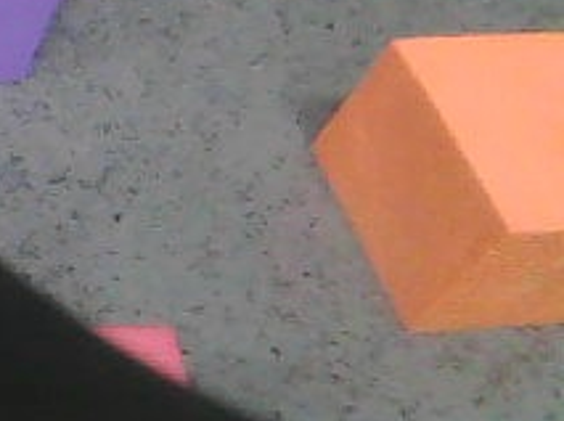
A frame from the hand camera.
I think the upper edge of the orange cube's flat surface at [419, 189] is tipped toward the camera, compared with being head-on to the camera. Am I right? Yes
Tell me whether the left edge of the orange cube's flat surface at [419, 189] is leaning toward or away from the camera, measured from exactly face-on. Away from the camera
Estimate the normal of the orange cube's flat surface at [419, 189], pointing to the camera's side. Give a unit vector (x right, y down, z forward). [-0.86, 0.14, -0.49]
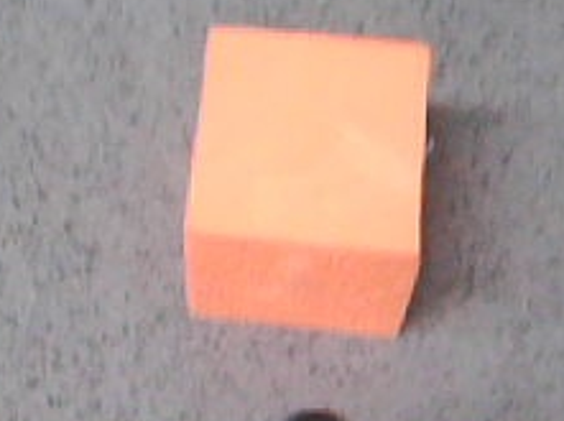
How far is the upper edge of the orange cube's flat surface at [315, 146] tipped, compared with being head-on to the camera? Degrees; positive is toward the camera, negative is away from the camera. -30
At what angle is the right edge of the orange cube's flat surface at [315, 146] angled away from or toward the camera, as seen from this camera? Away from the camera by 5 deg
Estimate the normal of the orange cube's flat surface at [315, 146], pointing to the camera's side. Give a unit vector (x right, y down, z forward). [0.05, -0.46, -0.89]
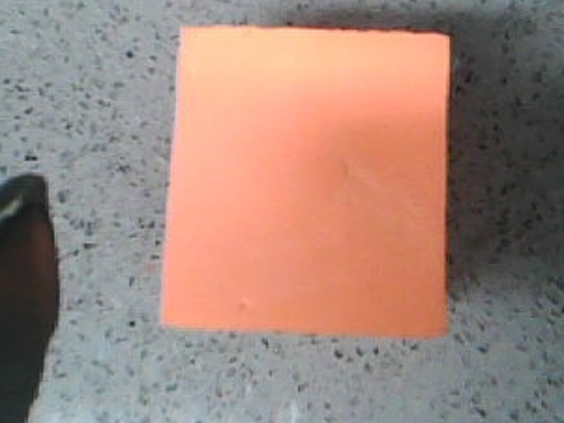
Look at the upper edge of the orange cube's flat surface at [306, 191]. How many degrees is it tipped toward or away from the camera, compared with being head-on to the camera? Away from the camera by 4 deg
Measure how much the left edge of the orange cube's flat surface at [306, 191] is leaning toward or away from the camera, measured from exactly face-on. Away from the camera by 1 deg
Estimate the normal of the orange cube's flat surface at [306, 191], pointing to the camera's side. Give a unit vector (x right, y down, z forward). [-0.05, -0.04, -1.00]
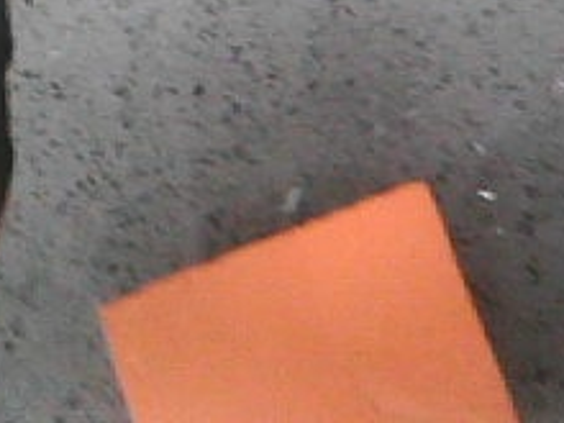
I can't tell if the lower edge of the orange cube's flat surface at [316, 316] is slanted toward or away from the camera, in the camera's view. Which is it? Toward the camera
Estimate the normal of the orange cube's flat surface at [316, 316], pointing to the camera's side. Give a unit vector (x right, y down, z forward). [0.05, -0.27, -0.96]
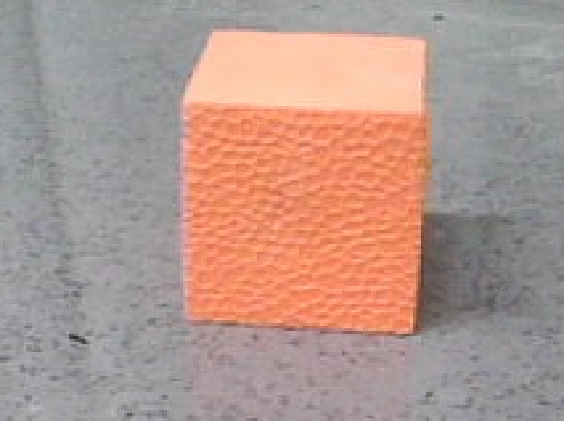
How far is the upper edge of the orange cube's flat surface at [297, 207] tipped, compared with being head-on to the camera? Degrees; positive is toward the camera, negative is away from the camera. 25
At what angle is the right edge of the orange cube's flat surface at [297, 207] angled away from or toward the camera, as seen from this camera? Toward the camera by 5 deg
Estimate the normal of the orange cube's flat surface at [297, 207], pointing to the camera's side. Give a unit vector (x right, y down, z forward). [-0.10, 0.42, -0.90]
